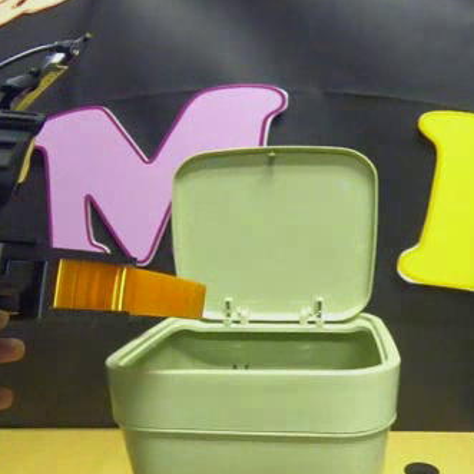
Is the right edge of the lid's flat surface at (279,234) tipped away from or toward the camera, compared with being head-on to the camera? Toward.
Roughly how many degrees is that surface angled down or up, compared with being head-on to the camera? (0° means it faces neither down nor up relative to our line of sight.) 5° down.
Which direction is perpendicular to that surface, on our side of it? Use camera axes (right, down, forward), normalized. (-0.22, 0.09, -0.97)
